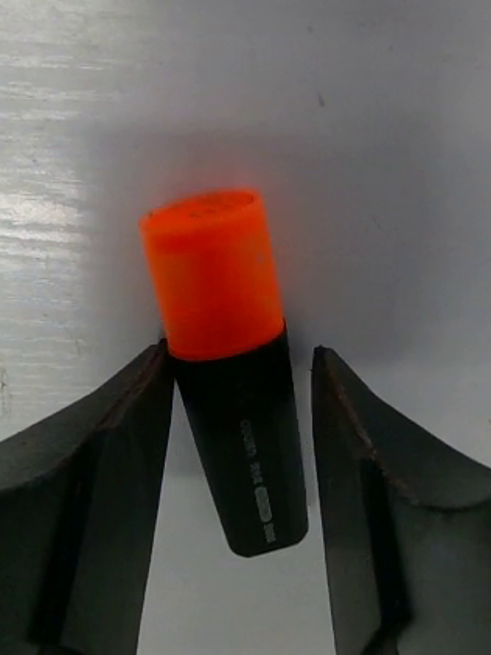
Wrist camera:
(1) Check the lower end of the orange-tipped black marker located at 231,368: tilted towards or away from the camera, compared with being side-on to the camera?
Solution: Away
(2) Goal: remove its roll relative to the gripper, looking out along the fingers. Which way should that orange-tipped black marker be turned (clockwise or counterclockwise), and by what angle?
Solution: Turn it clockwise by 9 degrees
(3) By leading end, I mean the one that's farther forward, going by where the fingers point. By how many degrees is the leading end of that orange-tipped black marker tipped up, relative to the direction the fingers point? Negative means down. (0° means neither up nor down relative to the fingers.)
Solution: 69
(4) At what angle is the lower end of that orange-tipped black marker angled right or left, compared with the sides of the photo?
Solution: Right by 12 degrees
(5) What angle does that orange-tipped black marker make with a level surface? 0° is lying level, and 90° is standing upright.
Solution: 1 degree
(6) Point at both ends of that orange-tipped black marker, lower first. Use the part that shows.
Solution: 270,551 and 195,196
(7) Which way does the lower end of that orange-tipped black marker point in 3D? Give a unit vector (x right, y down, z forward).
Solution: [0.16, 0.82, 0.54]
